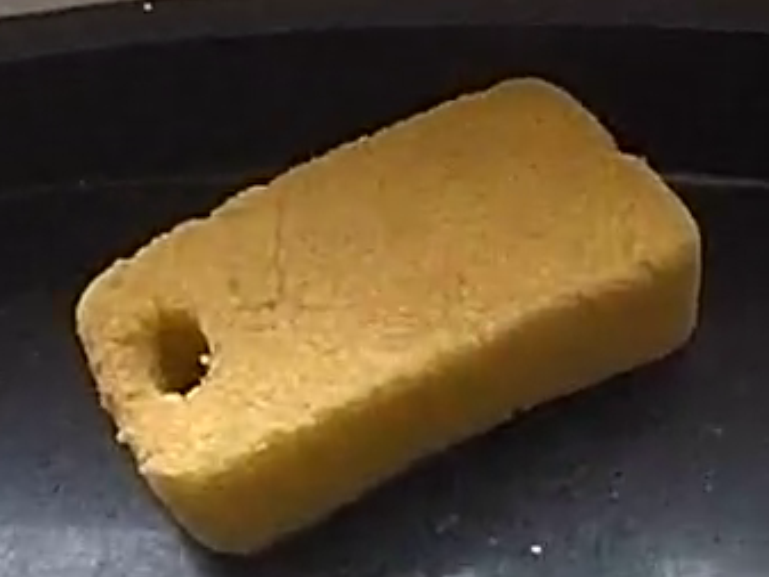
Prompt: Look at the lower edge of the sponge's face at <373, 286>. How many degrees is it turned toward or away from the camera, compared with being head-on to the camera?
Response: toward by 44 degrees

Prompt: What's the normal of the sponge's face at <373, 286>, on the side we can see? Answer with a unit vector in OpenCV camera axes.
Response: x=-0.22, y=-0.67, z=-0.71

